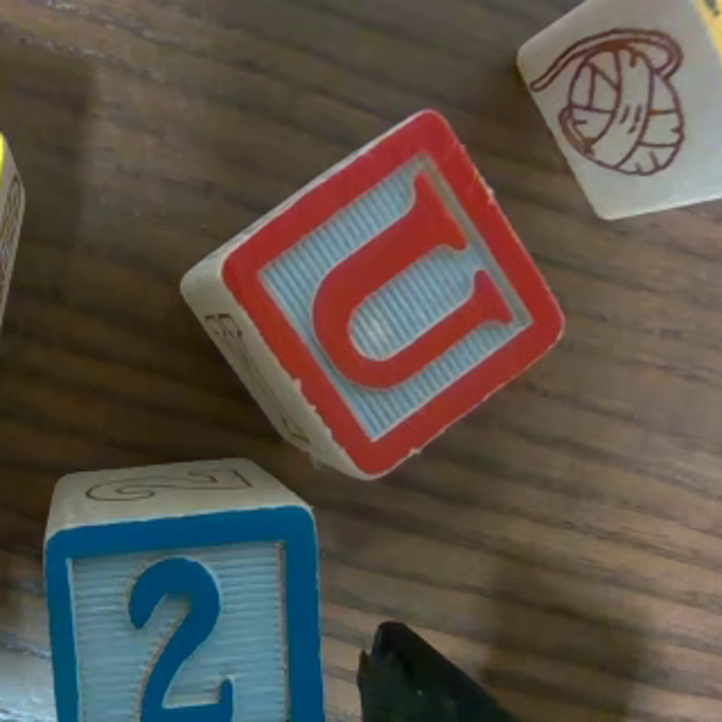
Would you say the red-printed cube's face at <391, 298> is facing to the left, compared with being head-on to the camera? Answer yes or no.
no
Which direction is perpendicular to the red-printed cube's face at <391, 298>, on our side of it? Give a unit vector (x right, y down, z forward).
x=0.37, y=0.04, z=-0.93
